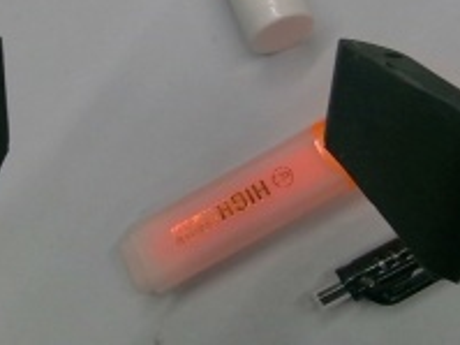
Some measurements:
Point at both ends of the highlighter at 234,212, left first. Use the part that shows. 128,271 and 342,152
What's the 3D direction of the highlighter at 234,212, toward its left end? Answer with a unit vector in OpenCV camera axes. (-0.87, 0.50, 0.02)
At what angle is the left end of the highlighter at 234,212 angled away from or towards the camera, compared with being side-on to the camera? Away by 3 deg
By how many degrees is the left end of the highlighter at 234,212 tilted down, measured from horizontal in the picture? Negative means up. 29
